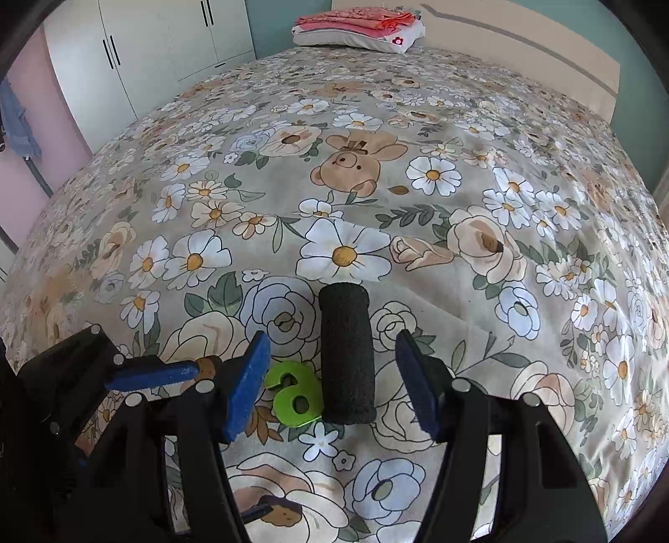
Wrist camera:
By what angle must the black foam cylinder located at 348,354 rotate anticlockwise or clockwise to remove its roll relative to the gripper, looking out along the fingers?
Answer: Turn it 4° clockwise.
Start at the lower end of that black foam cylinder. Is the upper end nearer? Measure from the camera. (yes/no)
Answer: No.
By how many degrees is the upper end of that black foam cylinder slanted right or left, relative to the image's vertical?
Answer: 4° left.
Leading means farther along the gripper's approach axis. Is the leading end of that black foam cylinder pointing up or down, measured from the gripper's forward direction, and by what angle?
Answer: 48° up.
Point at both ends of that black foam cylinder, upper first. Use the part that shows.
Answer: 343,282 and 353,425
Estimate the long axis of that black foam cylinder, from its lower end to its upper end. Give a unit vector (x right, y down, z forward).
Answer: x=-0.05, y=-0.89, z=0.46
